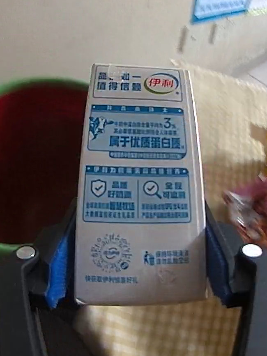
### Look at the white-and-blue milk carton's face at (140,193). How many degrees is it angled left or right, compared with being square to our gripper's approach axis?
4° right

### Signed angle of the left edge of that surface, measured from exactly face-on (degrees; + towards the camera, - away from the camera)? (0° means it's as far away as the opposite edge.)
4

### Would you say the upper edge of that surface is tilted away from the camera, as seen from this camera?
yes

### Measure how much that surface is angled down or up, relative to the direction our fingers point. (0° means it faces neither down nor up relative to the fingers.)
39° up

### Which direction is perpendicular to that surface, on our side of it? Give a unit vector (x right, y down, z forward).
[0.04, -0.26, -0.96]

